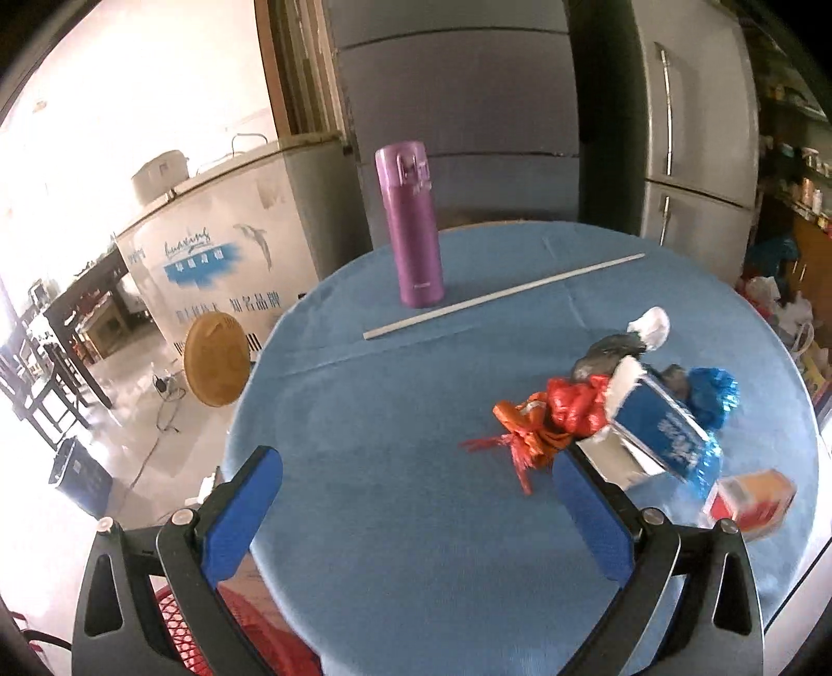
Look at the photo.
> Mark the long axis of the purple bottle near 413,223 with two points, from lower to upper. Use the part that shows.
425,306 and 400,142
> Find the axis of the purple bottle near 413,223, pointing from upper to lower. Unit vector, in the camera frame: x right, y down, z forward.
(0.13, 0.76, 0.63)
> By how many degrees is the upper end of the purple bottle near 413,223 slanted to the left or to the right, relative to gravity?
0 deg
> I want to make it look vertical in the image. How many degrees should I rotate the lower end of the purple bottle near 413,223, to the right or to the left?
Turn it 9 deg to the left
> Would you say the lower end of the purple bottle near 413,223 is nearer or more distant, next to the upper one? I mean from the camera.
More distant
